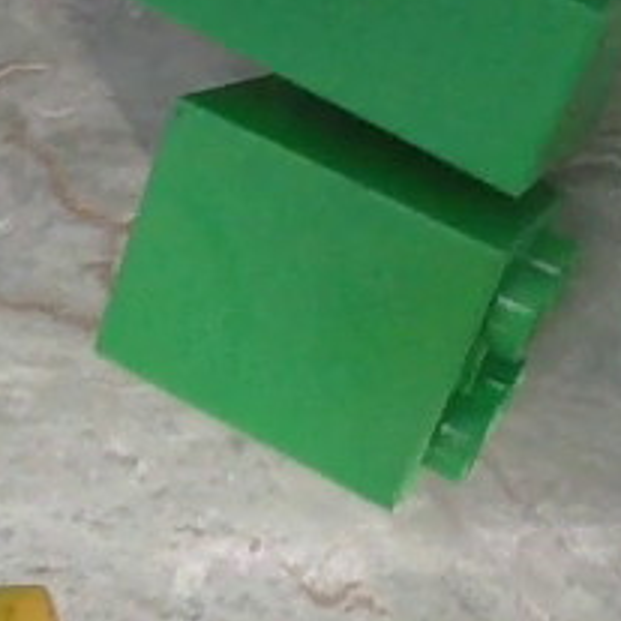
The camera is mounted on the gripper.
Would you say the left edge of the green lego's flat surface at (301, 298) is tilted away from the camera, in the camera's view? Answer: yes
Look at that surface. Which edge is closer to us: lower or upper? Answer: the upper edge
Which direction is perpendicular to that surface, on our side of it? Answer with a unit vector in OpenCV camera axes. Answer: (-0.36, 0.28, -0.89)
